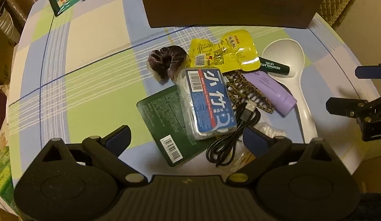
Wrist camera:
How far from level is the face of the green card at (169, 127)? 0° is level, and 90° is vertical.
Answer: 8°
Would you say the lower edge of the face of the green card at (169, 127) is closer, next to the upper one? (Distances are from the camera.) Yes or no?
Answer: yes
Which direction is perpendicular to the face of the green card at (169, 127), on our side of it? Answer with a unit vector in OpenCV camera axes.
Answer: (0.10, -0.25, -0.96)
